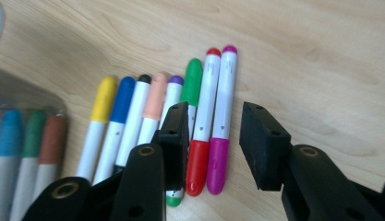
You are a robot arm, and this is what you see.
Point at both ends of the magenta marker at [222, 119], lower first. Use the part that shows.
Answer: [214, 194] and [230, 45]
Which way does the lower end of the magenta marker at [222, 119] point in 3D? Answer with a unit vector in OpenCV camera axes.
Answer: (-0.13, 0.98, -0.18)
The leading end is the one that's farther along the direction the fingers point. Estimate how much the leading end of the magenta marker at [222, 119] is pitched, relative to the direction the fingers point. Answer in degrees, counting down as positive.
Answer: -61
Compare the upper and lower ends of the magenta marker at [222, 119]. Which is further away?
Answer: Upper.
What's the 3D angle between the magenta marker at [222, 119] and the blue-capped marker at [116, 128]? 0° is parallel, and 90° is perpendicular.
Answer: 6 degrees.
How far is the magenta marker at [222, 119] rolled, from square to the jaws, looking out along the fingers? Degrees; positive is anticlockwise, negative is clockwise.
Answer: -8
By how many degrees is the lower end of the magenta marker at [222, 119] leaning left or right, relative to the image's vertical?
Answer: Left by 6 degrees.
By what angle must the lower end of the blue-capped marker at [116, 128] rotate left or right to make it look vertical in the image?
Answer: Turn it right by 16 degrees.
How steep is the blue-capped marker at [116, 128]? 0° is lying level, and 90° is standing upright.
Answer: 1 degree.
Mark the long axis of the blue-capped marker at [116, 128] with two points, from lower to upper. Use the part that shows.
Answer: [100, 184] and [130, 77]
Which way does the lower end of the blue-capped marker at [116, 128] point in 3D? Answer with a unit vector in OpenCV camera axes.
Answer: (-0.22, 0.97, -0.14)
